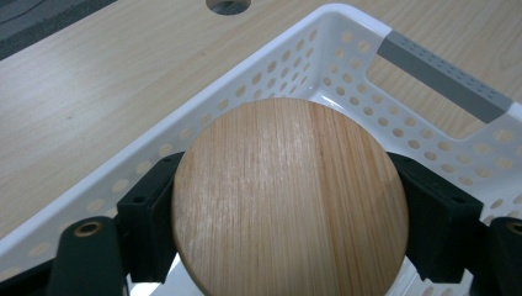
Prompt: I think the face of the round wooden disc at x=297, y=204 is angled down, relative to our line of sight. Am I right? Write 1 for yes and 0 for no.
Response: 0

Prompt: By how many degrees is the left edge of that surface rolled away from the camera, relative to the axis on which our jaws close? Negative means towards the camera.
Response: -2

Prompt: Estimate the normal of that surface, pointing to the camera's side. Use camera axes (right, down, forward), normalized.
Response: [0.03, -0.48, -0.88]

